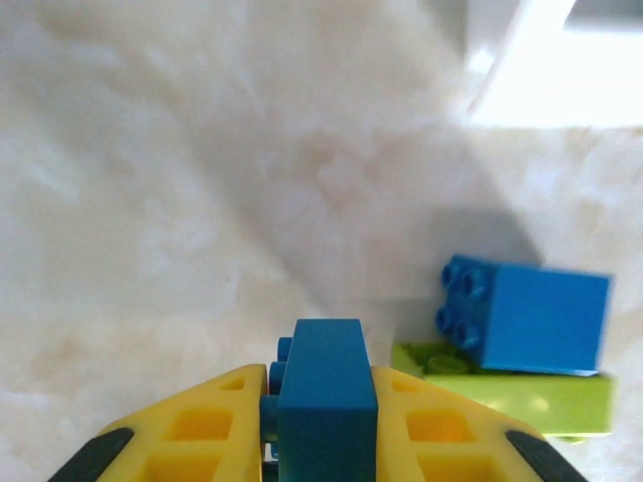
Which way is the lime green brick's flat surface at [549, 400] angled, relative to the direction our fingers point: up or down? up
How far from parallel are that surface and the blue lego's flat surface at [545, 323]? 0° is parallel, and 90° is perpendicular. 0 degrees
